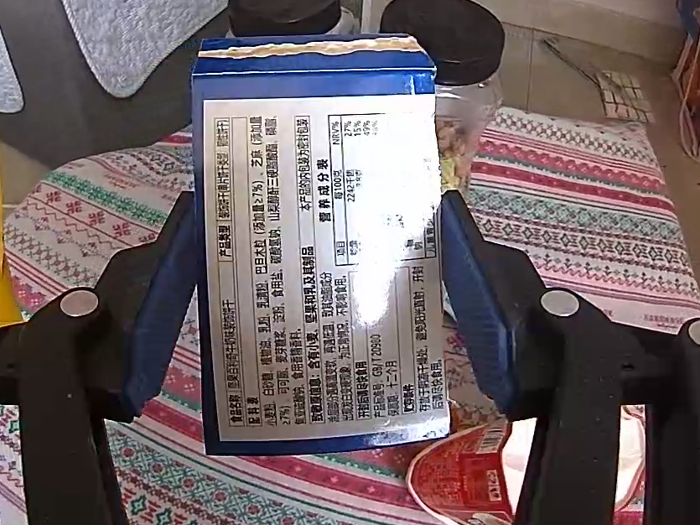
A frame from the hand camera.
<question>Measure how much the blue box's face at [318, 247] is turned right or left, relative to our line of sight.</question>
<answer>5° right</answer>
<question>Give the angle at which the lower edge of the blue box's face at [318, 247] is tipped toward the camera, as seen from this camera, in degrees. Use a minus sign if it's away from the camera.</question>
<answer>-3</answer>
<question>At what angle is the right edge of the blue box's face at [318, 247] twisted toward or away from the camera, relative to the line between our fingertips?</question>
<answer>6° away from the camera</answer>
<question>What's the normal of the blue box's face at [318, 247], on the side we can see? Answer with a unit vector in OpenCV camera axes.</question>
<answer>[0.15, 0.08, -0.98]</answer>
